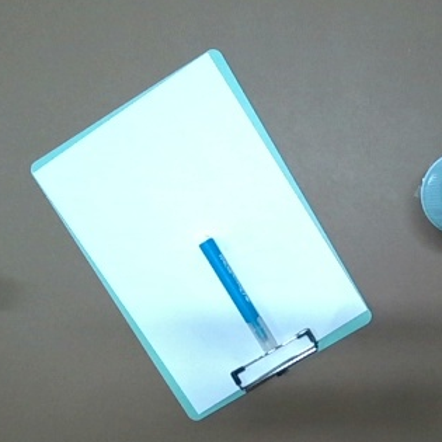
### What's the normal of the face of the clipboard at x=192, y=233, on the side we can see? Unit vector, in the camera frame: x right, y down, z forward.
(-0.15, -0.01, -0.99)

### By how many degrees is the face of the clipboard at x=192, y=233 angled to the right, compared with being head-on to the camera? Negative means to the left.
-12

